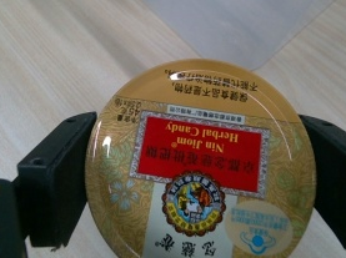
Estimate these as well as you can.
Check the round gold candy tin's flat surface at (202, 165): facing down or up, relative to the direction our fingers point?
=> up
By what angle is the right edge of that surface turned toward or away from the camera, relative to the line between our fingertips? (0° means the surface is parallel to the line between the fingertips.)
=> 1° toward
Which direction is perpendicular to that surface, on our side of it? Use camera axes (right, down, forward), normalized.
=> [0.00, -0.14, -0.99]
